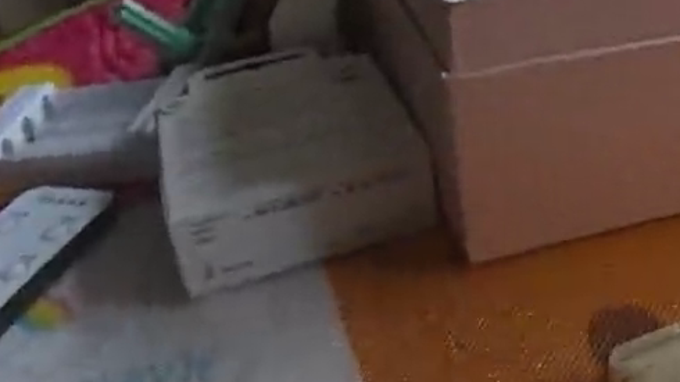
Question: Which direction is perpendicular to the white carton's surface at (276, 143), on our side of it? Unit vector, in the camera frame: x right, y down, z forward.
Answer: x=-0.14, y=-0.84, z=-0.53

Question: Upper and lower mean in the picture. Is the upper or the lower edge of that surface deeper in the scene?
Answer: upper

